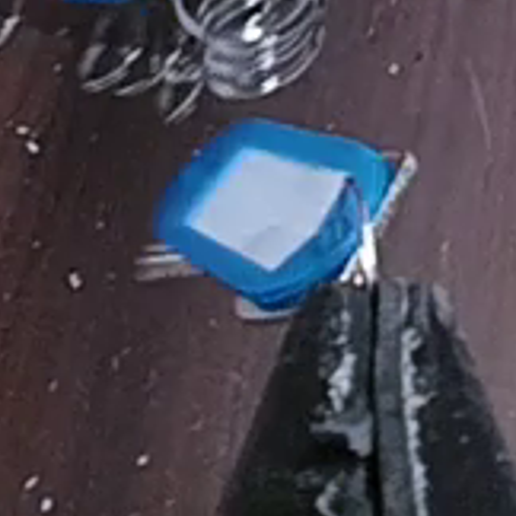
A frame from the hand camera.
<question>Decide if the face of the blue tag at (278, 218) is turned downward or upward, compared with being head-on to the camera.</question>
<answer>Up</answer>
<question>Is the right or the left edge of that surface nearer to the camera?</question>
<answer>The right edge</answer>
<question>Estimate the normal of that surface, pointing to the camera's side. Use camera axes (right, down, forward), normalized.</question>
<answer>(-0.21, -0.56, -0.80)</answer>
